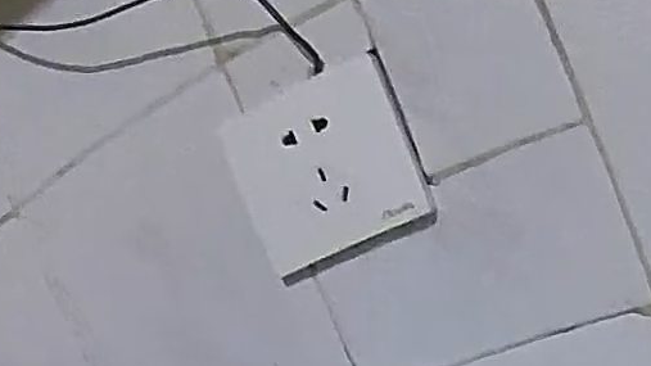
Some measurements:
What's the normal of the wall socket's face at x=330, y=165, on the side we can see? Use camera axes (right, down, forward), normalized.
x=-0.43, y=0.04, z=-0.90

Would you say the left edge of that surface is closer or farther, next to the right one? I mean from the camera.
Farther.

